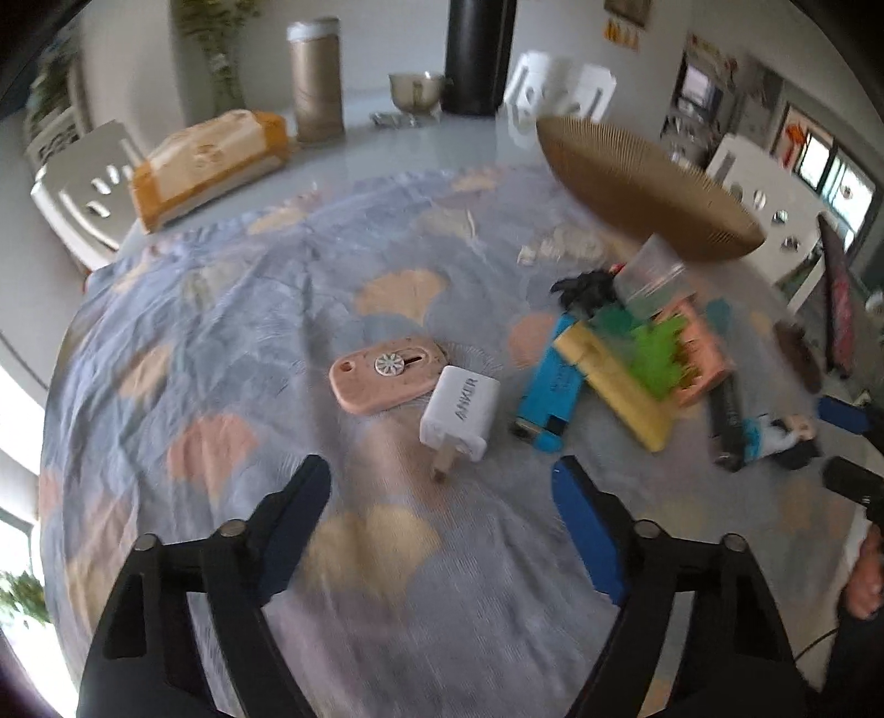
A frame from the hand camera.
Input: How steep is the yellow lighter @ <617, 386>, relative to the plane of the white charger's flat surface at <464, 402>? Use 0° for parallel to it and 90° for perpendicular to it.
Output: 12°
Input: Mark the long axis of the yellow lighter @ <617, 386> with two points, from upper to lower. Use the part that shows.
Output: <564, 330> and <666, 444>
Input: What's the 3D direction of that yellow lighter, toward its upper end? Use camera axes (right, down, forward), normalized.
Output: [-0.67, -0.71, 0.23]
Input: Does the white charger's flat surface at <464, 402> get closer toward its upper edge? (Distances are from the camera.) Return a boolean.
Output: False
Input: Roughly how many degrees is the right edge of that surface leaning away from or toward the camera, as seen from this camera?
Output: Away from the camera by 6°
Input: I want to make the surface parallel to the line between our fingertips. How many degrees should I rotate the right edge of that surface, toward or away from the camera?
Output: 0°
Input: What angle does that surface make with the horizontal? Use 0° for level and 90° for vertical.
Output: 3°
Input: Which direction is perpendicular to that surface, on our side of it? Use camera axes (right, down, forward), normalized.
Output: [0.03, -0.59, -0.81]
